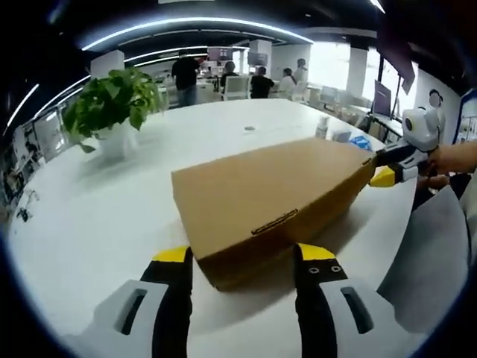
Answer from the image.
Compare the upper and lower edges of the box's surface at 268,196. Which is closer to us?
Lower

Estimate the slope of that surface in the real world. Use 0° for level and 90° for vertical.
9 degrees

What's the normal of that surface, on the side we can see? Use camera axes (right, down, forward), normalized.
[-0.09, -0.85, -0.51]

